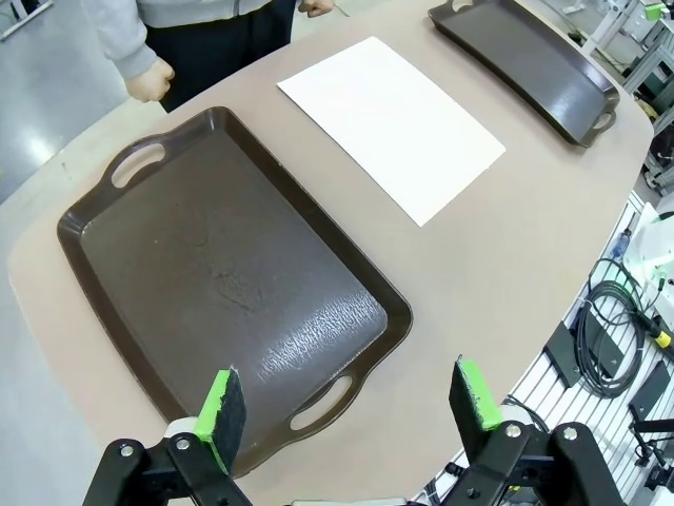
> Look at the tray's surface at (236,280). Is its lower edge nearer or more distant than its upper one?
nearer
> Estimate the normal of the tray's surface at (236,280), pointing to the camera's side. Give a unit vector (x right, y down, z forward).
x=0.11, y=-0.32, z=-0.94
